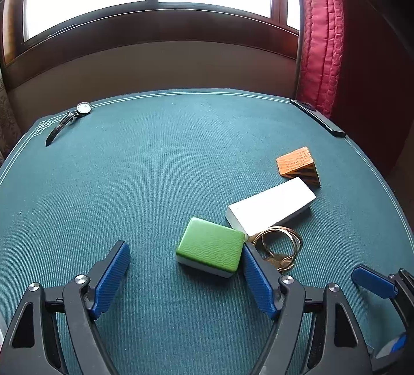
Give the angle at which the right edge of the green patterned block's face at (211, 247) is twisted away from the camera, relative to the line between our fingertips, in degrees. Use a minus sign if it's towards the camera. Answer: -1
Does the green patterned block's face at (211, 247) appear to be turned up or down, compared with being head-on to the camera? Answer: up
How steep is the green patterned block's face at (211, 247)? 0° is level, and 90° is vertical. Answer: 3°
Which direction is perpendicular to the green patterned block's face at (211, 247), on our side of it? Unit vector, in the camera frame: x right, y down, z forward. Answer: (0.11, -0.62, -0.77)
